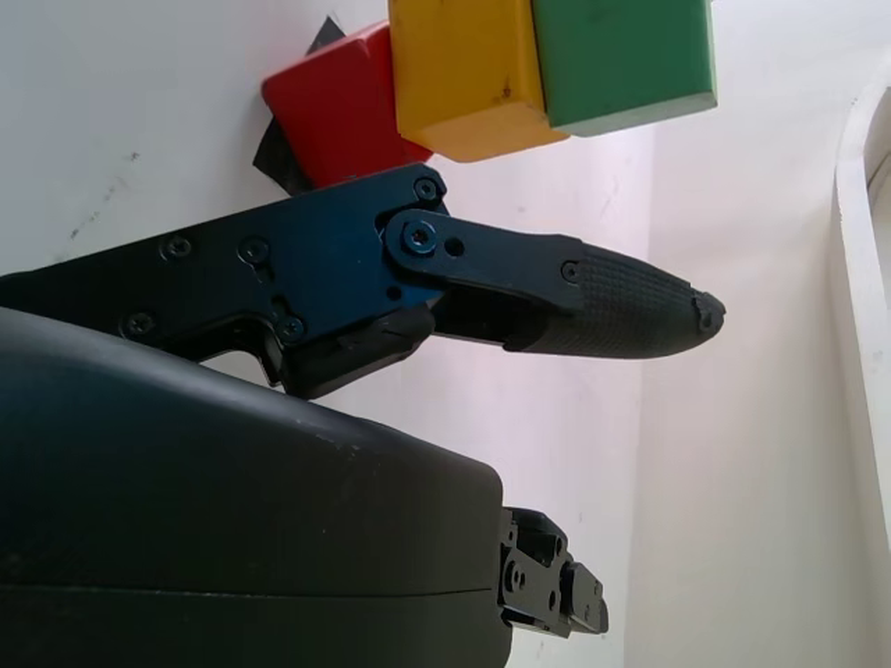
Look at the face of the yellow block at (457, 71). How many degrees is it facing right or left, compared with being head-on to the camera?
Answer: 28° left
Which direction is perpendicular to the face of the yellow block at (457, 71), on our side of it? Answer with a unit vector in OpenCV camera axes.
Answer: [-0.46, 0.05, -0.89]
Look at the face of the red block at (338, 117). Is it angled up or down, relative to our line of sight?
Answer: down
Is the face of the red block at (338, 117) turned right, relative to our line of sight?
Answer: no
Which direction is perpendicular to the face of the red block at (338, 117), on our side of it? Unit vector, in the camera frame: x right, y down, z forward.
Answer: [-0.38, 0.62, -0.69]
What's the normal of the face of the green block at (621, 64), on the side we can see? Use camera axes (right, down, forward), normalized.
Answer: [-0.38, 0.19, -0.91]
